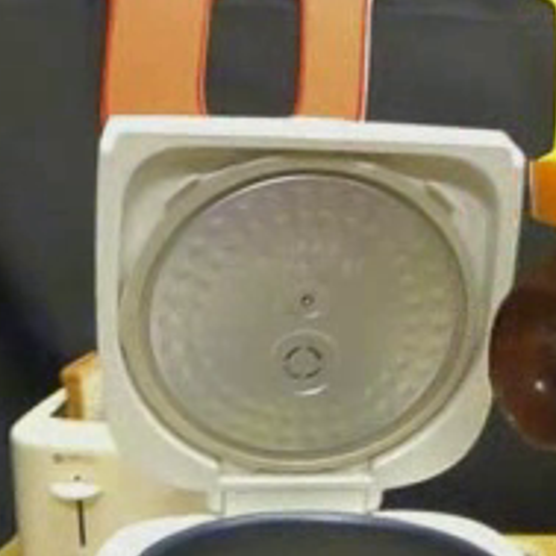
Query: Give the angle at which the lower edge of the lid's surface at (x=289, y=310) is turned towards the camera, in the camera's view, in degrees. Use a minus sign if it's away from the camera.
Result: -17
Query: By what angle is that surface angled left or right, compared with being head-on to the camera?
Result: Right by 6 degrees
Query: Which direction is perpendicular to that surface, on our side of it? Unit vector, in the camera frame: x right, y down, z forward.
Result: (0.08, 0.25, -0.96)
